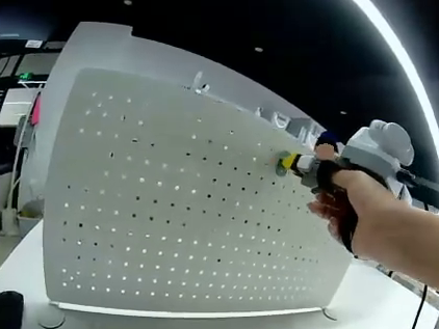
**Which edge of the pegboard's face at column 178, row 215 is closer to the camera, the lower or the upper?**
The upper edge.

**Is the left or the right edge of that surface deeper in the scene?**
The right edge.

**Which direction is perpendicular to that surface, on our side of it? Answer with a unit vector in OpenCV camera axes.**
(0.36, 0.08, -0.93)

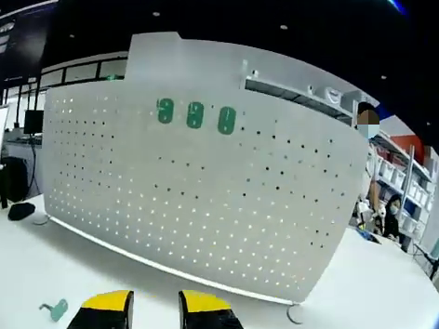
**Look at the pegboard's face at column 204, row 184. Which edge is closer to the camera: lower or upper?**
The upper edge.

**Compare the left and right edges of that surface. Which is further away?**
The left edge.

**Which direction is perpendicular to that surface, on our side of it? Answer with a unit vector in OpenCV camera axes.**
(-0.09, 0.12, -0.99)

